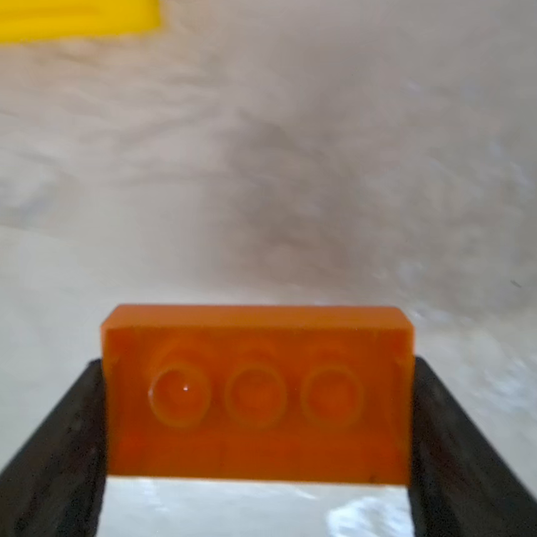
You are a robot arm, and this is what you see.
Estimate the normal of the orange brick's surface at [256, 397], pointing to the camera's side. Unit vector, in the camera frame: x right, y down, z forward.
(-0.02, 0.26, -0.97)
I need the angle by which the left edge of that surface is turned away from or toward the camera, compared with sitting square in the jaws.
4 degrees away from the camera.
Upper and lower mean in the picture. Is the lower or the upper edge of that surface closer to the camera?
The upper edge.
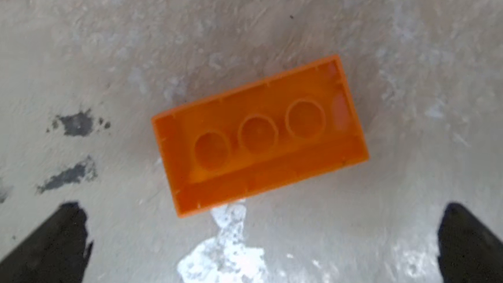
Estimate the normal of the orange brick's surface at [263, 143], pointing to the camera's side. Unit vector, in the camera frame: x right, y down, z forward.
(-0.14, 0.17, -0.98)
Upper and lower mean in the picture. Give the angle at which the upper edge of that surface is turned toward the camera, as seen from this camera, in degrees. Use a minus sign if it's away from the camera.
10
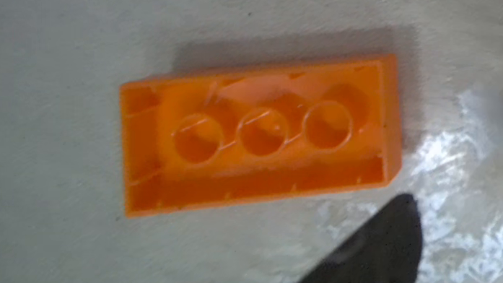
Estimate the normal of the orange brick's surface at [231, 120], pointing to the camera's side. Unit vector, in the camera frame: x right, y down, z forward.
(-0.50, 0.29, -0.81)
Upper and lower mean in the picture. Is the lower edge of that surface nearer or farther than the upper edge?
Farther.
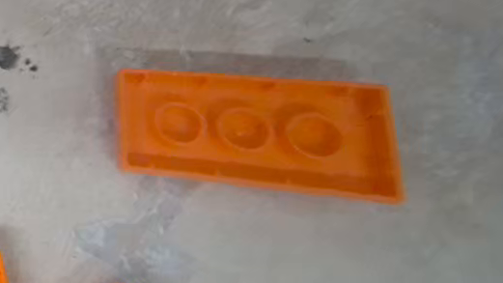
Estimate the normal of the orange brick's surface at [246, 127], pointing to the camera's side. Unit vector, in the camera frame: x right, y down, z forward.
(0.25, -0.19, -0.95)
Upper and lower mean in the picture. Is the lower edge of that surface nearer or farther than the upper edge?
Nearer.
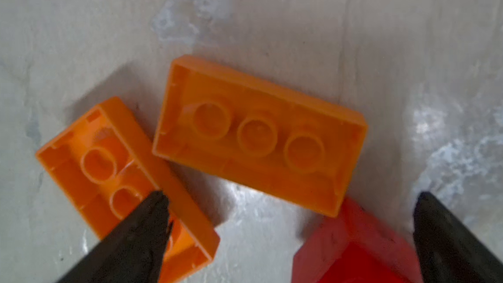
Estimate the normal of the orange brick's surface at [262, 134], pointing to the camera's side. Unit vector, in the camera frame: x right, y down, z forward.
(-0.25, 0.44, -0.86)
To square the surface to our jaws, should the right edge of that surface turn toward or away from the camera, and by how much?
Turn it 8 degrees away from the camera.
